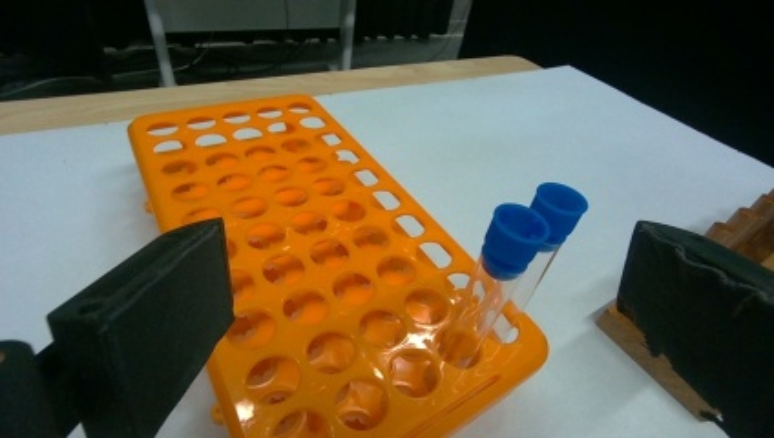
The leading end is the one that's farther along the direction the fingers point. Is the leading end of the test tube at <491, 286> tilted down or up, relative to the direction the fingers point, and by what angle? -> down by 62 deg
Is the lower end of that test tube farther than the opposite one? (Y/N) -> Y
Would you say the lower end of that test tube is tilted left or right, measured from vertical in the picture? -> left
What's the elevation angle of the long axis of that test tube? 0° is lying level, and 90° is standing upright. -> 85 deg
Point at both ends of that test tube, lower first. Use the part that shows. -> <454, 365> and <527, 208>
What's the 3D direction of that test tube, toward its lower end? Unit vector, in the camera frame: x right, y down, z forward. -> [-0.08, 0.70, 0.71]
